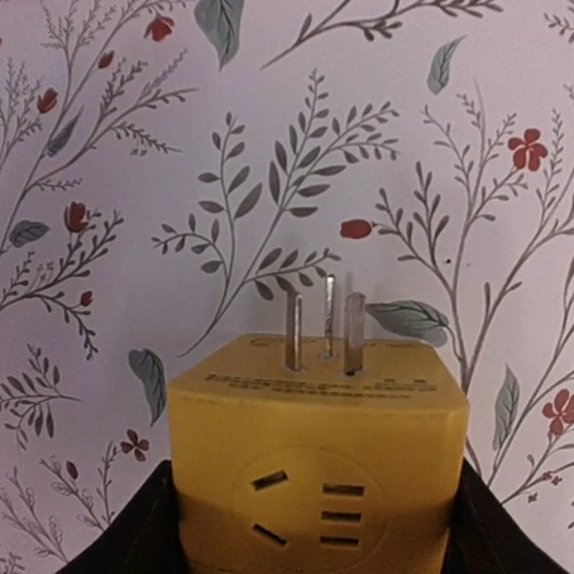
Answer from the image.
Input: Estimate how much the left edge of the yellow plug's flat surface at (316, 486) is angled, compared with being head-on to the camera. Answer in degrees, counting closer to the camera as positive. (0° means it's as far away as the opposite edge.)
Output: -6
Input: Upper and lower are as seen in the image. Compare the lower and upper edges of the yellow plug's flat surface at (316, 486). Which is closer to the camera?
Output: Upper.
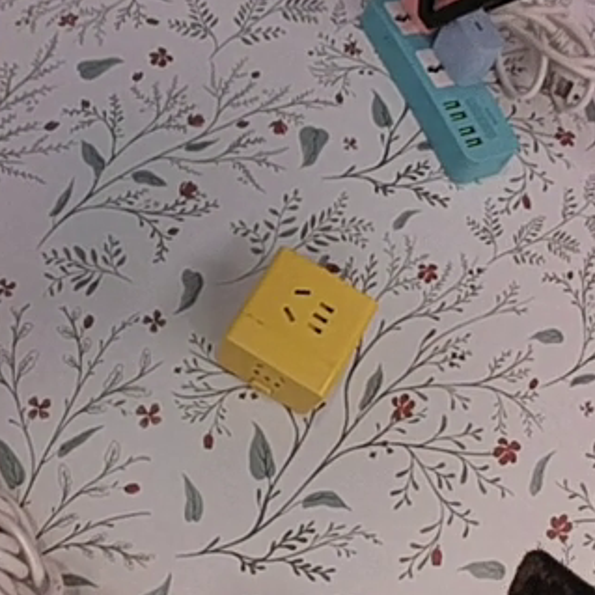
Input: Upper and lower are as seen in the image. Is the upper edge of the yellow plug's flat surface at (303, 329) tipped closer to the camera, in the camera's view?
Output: No.
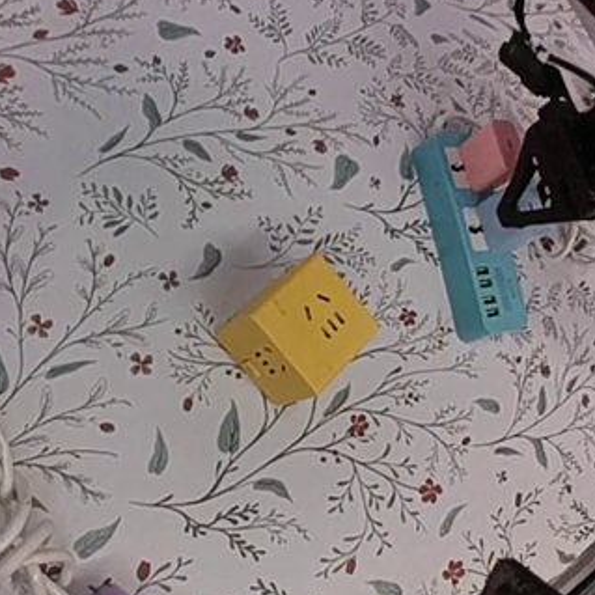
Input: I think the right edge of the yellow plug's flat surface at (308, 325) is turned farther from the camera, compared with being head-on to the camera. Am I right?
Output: Yes.
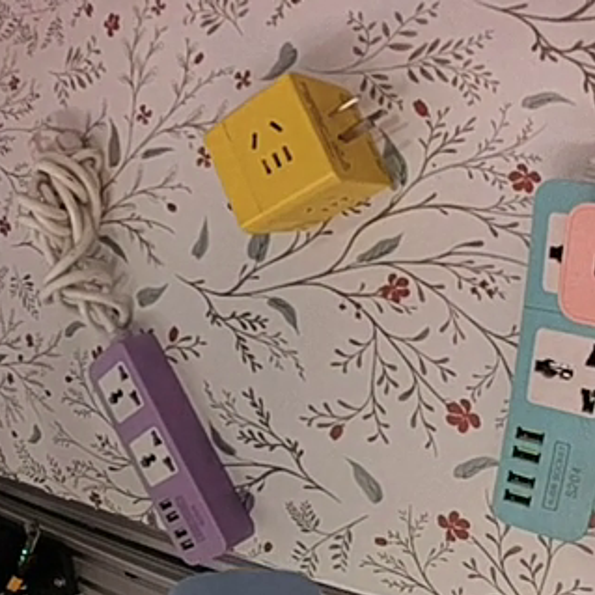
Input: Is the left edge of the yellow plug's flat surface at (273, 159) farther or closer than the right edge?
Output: Farther.
